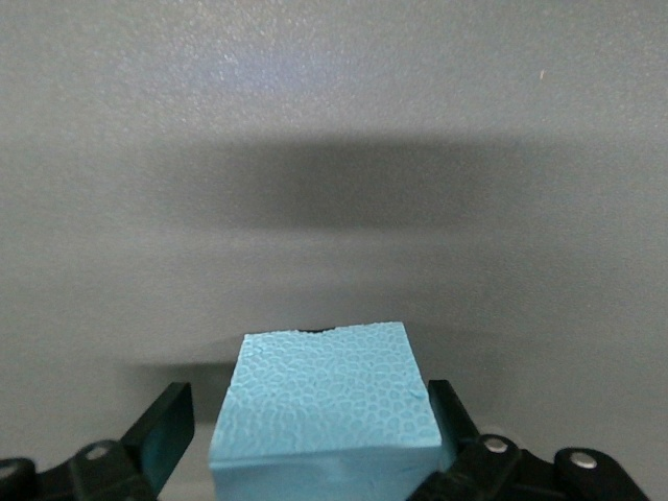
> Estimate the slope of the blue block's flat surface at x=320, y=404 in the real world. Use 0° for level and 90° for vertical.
85 degrees
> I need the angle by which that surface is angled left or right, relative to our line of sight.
left by 6 degrees
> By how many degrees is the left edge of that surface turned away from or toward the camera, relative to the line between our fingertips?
away by 2 degrees
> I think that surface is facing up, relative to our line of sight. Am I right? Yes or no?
yes
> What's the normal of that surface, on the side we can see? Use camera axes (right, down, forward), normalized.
[-0.05, -0.92, -0.40]
